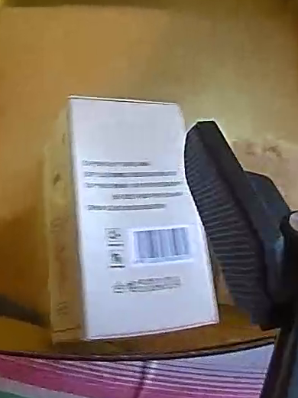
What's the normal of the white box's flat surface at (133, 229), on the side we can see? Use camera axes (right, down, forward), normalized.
x=0.35, y=-0.32, z=-0.88

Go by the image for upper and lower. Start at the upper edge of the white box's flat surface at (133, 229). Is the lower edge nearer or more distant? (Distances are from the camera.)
nearer

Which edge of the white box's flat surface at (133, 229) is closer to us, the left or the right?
the left edge

